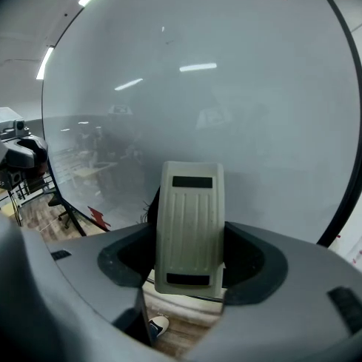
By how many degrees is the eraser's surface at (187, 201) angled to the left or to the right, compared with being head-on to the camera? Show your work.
Normal (right, down, forward): (-0.09, -0.22, -0.97)
Result: left by 2 degrees
